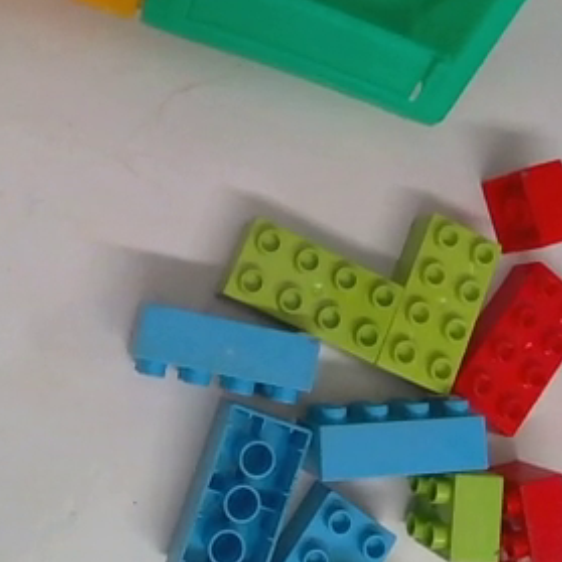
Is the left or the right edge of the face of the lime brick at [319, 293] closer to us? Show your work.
Normal (right, down, forward): [0.26, -0.07, -0.96]
Result: the left edge
